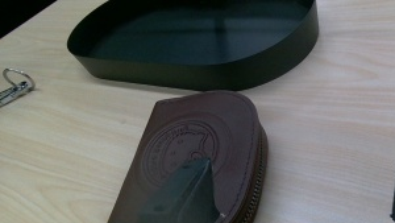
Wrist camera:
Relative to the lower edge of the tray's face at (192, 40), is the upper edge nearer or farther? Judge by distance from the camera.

Farther.

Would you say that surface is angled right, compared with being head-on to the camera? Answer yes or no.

No.

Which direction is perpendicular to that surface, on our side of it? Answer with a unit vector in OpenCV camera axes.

[-0.43, -0.68, -0.60]

